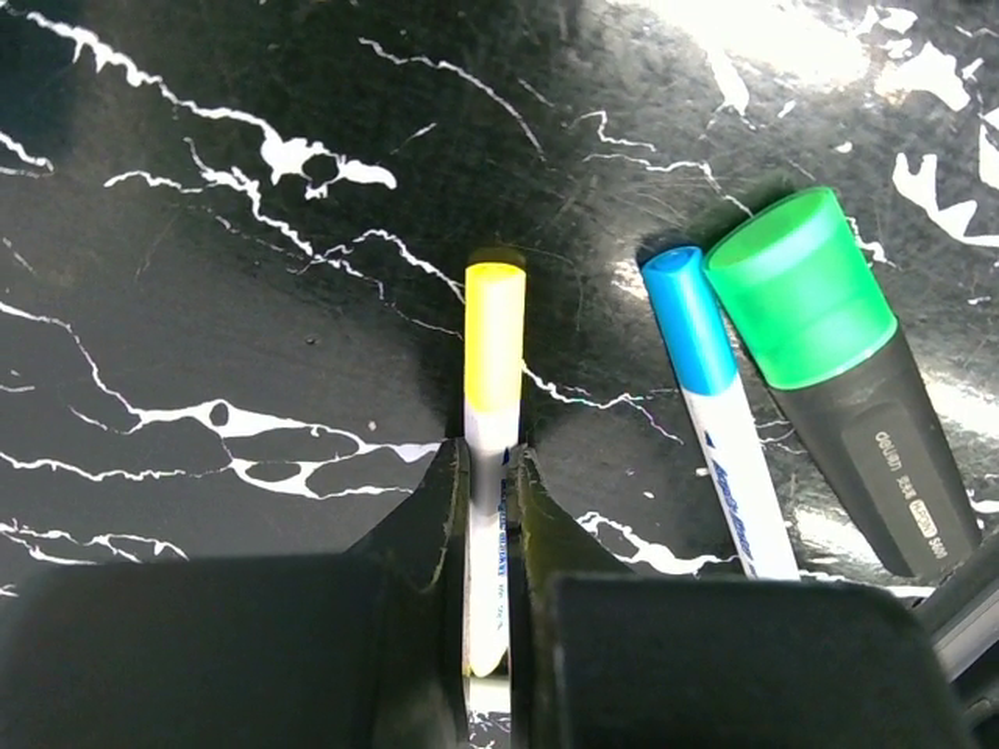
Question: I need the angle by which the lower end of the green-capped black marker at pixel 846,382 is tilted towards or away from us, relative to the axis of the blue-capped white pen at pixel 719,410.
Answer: 4° away from us

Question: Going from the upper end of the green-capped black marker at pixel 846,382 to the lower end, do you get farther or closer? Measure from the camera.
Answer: farther

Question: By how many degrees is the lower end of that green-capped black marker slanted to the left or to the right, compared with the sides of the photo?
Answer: 27° to the right

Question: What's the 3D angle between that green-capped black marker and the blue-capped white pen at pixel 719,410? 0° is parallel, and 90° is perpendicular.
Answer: 11°

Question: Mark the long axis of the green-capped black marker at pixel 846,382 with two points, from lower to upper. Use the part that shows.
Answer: 943,575 and 761,212

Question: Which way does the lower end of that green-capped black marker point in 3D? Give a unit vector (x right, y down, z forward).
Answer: x=0.59, y=0.70, z=0.40

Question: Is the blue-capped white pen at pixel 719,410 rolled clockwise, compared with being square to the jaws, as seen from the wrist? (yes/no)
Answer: no

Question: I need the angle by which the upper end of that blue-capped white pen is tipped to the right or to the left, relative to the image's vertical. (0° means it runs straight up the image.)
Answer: 18° to the left

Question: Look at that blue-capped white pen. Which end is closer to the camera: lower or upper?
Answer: the upper end

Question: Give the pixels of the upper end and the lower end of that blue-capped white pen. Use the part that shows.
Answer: 665,251 and 775,582

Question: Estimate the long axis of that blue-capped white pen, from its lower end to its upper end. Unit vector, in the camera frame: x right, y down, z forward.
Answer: x=-0.42, y=-0.80, z=-0.43

